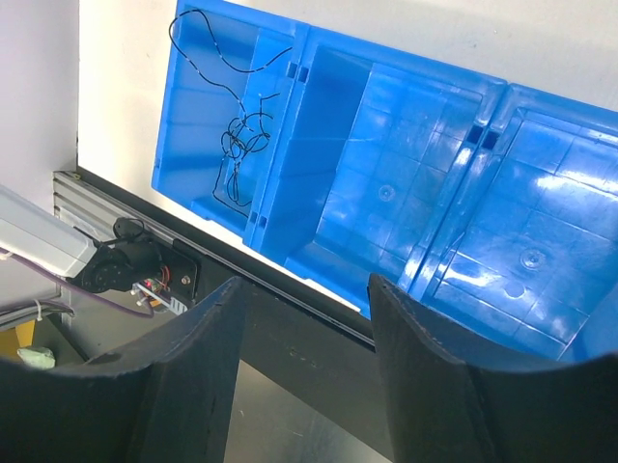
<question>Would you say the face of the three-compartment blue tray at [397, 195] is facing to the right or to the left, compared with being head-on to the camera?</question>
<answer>To the left</answer>
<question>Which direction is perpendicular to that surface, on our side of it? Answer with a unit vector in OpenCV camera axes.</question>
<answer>(-0.50, 0.21, -0.84)</answer>
